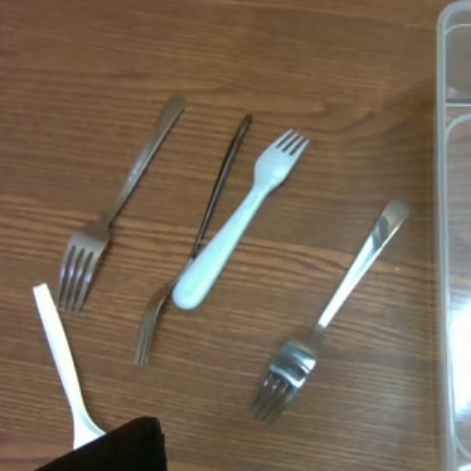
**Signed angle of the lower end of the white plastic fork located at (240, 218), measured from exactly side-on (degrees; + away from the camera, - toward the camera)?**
-10

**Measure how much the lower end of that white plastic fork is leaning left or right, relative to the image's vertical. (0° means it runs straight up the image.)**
35 degrees left

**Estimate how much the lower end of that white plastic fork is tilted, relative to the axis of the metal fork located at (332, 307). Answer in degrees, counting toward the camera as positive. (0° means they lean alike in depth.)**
0

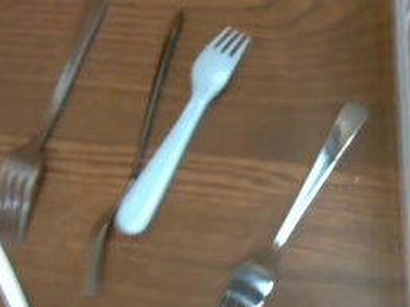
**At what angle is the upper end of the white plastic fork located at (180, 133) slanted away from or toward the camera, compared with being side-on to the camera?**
12 degrees away from the camera

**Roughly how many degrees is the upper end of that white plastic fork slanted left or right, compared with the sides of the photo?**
28 degrees right

